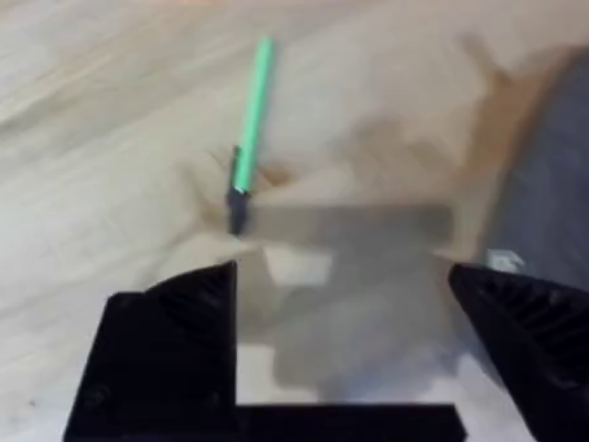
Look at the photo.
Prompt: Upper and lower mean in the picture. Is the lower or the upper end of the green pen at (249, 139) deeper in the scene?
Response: upper

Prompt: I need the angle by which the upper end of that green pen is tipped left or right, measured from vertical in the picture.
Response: 10° right

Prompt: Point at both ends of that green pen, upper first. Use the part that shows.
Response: (267, 36) and (232, 233)

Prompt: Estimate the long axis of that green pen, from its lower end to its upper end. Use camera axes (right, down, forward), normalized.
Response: (0.17, -0.98, 0.10)

